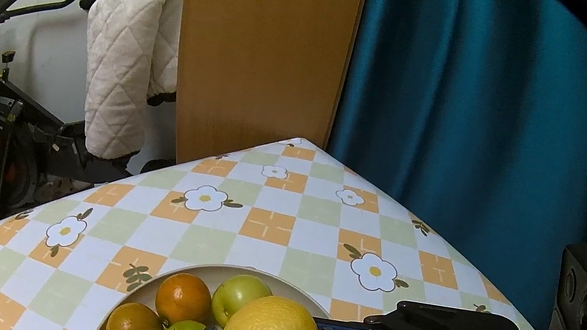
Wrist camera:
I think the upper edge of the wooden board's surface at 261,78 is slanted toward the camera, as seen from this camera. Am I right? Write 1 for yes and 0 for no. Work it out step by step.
Normal (right, down, forward): x=0.15, y=0.49, z=-0.86
Result: 1
